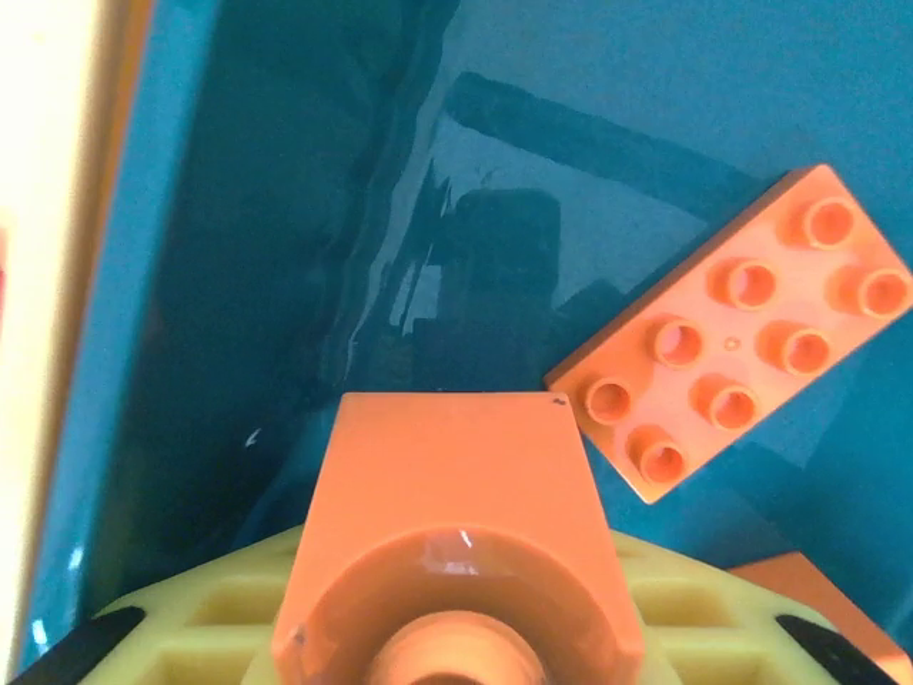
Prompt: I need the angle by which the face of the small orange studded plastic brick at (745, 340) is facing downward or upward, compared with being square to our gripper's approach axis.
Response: 16 degrees up

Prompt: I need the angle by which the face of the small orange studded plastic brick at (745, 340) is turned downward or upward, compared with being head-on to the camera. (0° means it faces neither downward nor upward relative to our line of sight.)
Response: 10 degrees down

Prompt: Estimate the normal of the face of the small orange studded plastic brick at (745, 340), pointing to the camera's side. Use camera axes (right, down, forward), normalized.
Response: x=-0.05, y=0.16, z=-0.99

